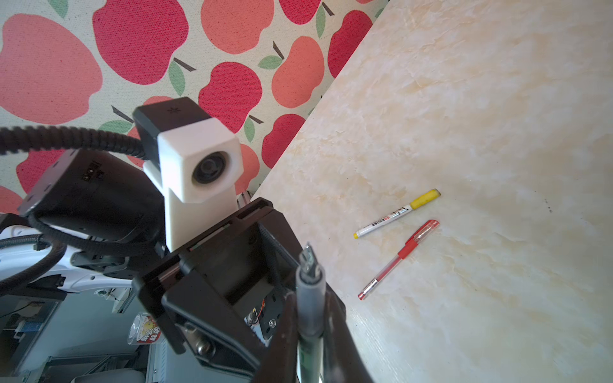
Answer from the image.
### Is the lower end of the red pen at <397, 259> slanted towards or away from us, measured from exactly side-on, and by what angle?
Away by 10°

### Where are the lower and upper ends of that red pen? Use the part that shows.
<359, 298> and <435, 219>

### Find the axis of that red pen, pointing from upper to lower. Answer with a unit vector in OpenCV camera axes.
(-0.63, 0.74, 0.23)

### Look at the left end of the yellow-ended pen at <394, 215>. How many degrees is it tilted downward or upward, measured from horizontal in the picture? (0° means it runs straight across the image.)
Down by 28°

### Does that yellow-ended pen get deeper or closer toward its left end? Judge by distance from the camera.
Deeper

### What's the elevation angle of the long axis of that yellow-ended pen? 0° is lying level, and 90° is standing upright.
0°

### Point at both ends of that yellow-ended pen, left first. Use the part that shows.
<354, 236> and <439, 192>

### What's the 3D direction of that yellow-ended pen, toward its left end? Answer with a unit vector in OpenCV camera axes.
(-0.74, 0.49, 0.46)

